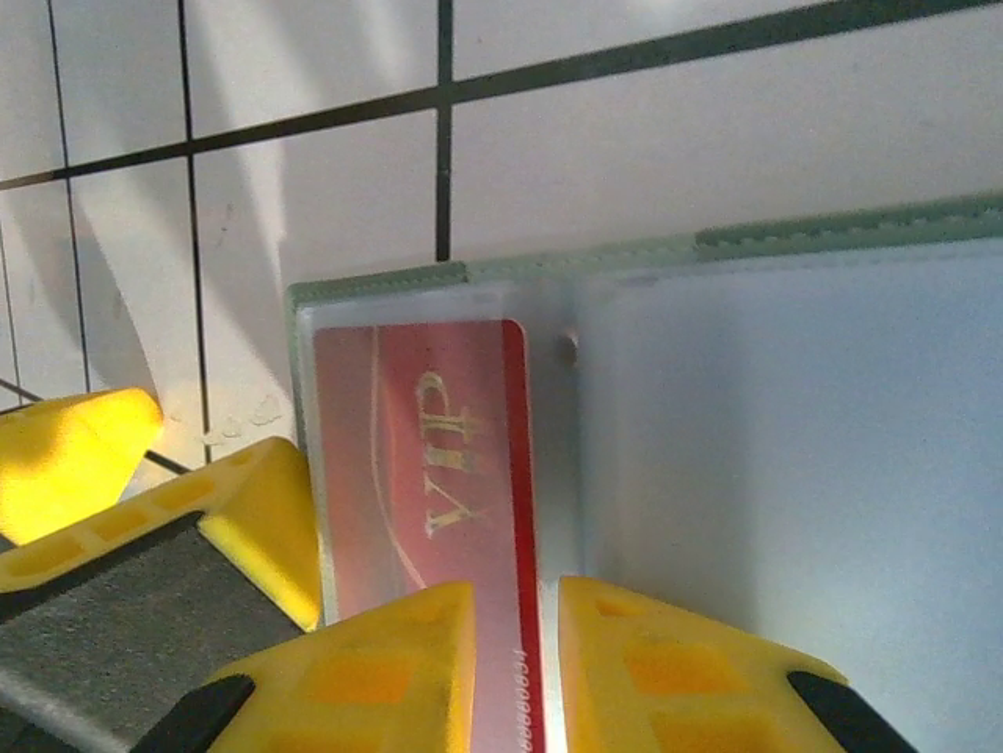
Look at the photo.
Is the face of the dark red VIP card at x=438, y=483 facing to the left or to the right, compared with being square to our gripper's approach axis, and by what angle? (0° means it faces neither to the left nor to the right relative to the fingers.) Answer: 38° to the left.
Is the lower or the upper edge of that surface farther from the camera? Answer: The lower edge.
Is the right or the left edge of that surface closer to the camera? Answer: The right edge.
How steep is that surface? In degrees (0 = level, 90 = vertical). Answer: 3°.
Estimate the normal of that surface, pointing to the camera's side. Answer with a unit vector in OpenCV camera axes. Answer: (-0.60, 0.07, -0.80)
